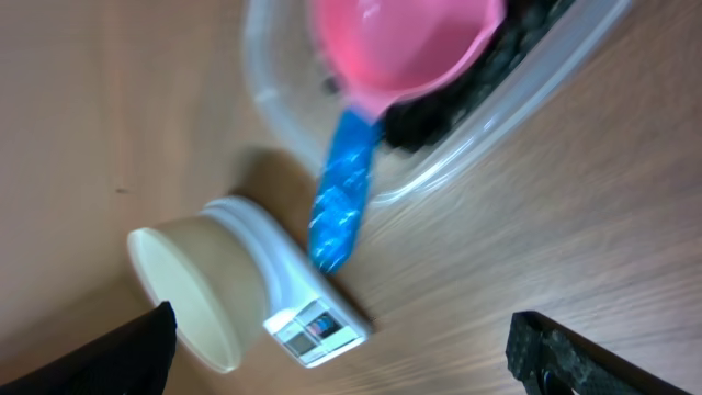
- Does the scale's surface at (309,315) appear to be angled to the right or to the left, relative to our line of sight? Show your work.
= Normal (right, down, forward): x=-0.54, y=0.48, z=-0.69
Result: Left
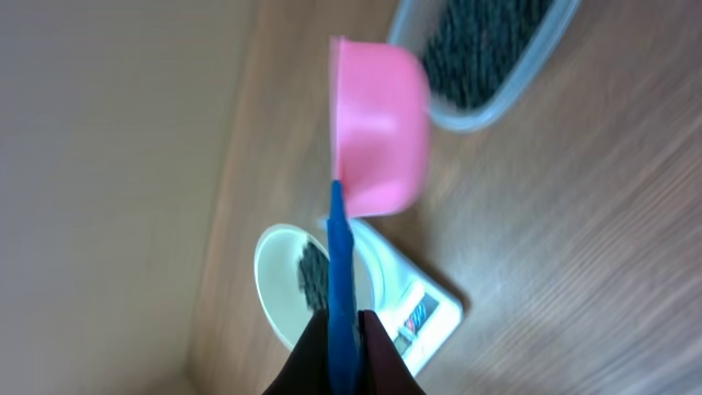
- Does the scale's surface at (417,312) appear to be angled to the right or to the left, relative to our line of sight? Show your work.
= Normal (right, down, forward): x=-0.57, y=0.25, z=-0.78
Result: Left
